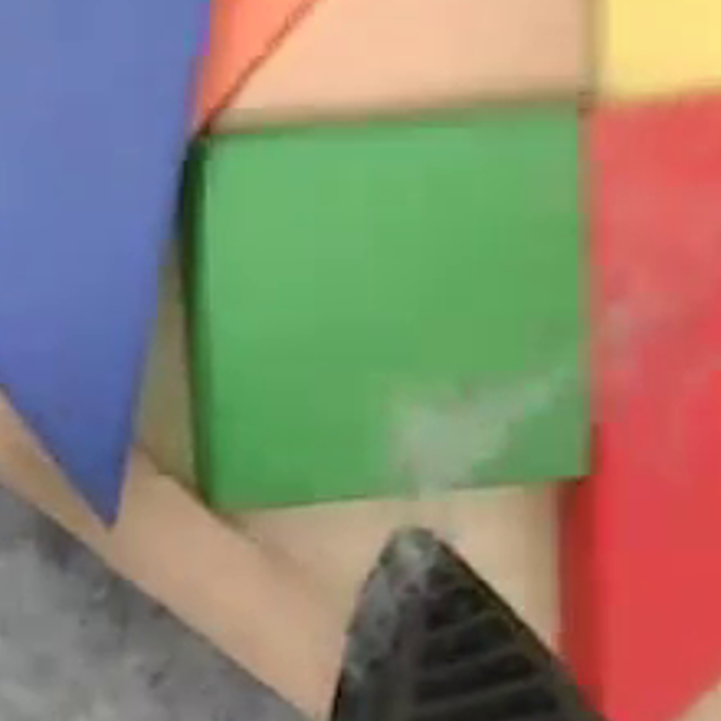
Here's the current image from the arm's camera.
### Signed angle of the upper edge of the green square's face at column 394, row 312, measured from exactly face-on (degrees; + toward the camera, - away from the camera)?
11

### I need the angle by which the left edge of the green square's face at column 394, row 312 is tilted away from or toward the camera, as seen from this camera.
19 degrees toward

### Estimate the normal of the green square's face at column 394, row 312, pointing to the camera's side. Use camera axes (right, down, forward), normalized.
(0.31, 0.22, -0.93)

